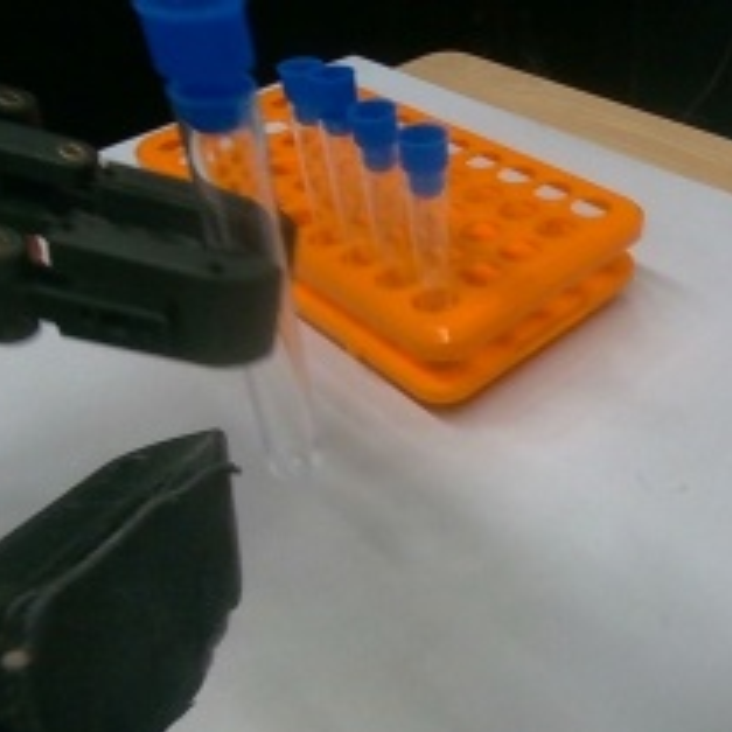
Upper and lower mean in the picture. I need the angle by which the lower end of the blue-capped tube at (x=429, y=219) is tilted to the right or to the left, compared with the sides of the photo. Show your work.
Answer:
Ends: lower (x=436, y=310); upper (x=421, y=124)
Result: 5° right.
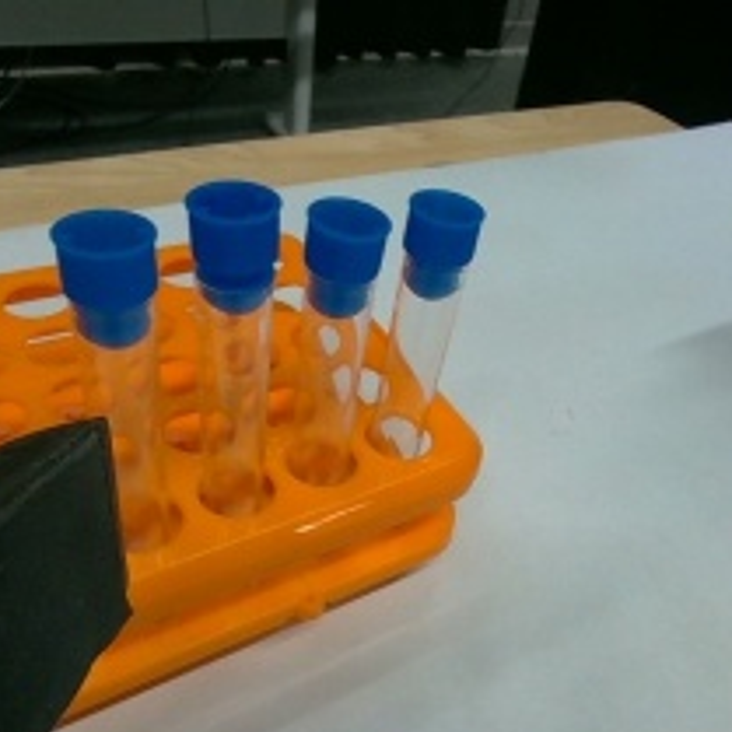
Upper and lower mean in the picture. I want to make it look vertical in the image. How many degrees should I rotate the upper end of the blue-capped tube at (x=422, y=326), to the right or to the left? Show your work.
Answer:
Ends: upper (x=449, y=191); lower (x=395, y=455)
Result: Turn it 12° left.
